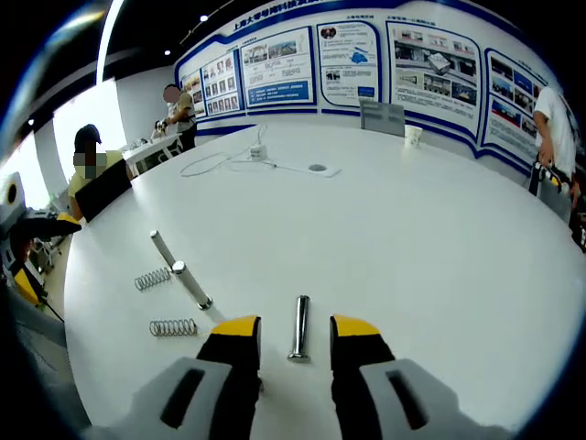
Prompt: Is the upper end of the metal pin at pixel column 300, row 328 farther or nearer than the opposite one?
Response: Farther.

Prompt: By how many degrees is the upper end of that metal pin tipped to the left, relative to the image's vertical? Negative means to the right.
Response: -6

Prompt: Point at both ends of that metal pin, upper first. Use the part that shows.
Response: column 304, row 295 and column 297, row 361

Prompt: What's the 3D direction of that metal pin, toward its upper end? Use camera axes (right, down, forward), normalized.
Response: (0.11, -0.52, 0.85)

